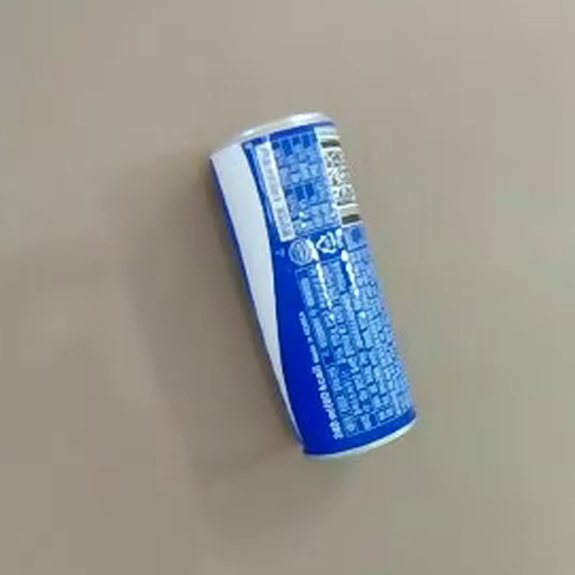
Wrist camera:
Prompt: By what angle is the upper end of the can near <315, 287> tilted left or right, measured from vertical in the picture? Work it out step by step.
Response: Ends: upper <273, 122>; lower <362, 451>
Result: Left by 15°.

